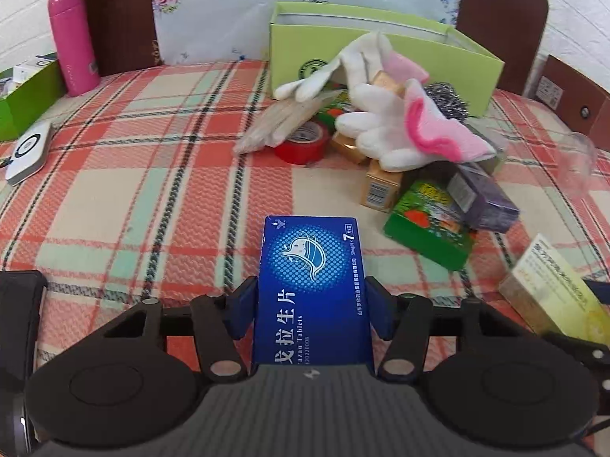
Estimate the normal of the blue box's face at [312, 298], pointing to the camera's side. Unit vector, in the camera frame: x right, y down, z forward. (0.03, -0.63, -0.77)
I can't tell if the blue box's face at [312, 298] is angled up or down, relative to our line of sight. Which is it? Up.
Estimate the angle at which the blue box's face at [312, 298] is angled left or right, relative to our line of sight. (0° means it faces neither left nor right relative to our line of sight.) Right by 3 deg.
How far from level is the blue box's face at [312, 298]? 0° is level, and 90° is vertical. 3 deg.
